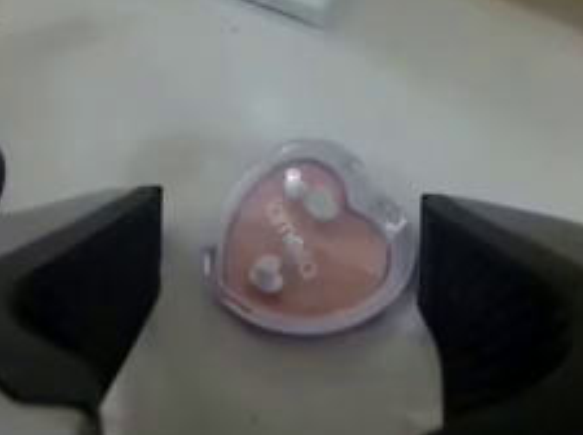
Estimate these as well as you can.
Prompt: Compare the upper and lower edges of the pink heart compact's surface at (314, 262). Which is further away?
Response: the upper edge

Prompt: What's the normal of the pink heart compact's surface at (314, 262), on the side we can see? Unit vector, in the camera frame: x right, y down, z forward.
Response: x=-0.04, y=-0.30, z=-0.95

